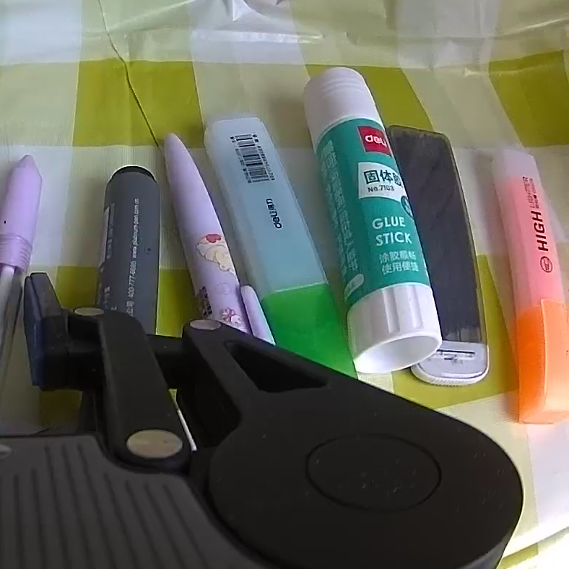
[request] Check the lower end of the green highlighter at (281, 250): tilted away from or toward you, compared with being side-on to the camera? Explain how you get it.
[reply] Ends: lower (328, 387); upper (223, 117)
Axis, upper to lower (right, down, forward): (0.34, 0.85, -0.41)
Result: toward me
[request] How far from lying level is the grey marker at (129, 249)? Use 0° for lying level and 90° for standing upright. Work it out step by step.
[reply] Ends: lower (125, 332); upper (131, 165)
Axis, upper to lower (right, down, forward): (0.17, 0.80, -0.57)
Up: (0.26, -0.48, -0.84)
Result: 8°
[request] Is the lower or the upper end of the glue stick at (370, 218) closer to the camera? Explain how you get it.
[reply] Ends: lower (397, 371); upper (325, 69)
Axis, upper to lower (right, down, forward): (0.10, 0.87, -0.48)
Result: the lower end
